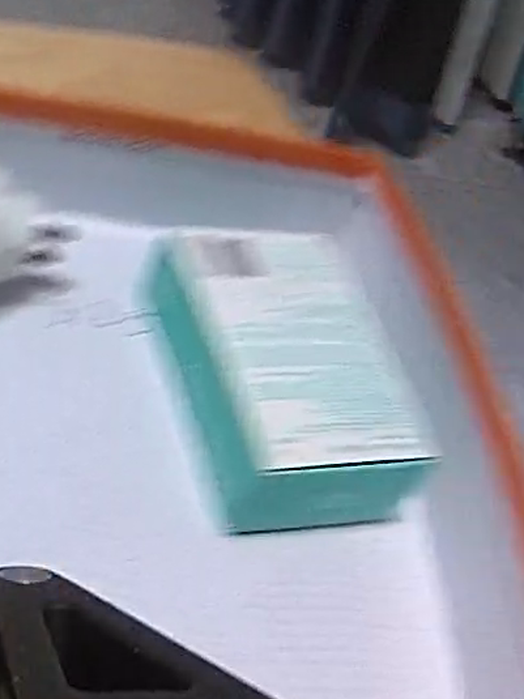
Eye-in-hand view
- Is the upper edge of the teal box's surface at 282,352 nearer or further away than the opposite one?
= Further away
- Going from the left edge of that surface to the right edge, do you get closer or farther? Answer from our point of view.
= Farther
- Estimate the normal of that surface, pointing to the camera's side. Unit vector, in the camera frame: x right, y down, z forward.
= x=0.36, y=-0.66, z=-0.67
